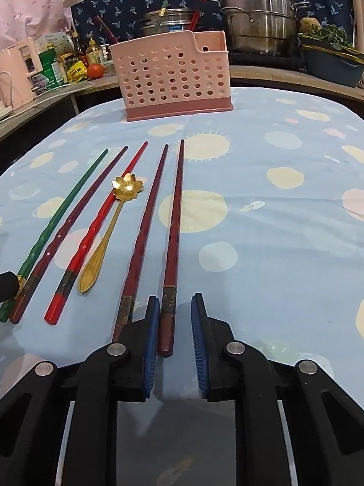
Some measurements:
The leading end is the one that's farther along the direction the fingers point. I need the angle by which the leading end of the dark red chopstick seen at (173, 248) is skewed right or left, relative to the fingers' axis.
right by 4 degrees
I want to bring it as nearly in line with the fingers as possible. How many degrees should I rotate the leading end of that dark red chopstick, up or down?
turn it down by 34 degrees
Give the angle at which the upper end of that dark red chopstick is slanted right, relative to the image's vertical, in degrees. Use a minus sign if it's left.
5
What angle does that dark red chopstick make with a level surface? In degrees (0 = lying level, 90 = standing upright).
1 degree
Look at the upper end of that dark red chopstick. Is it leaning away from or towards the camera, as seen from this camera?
away
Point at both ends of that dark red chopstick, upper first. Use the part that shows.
(182, 139) and (164, 357)
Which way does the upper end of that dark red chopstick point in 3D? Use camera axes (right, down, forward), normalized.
(0.04, -0.74, 0.67)
